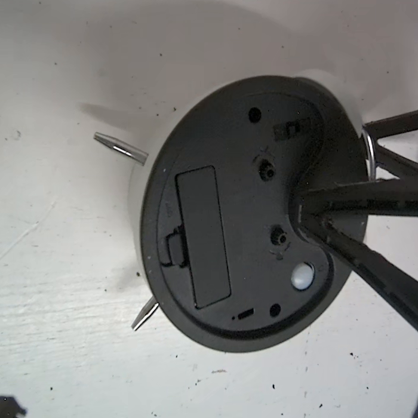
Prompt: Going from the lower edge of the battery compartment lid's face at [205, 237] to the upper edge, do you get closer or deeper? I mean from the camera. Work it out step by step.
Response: Normal (right, down, forward): (0.41, 0.22, -0.88)
Result: Closer

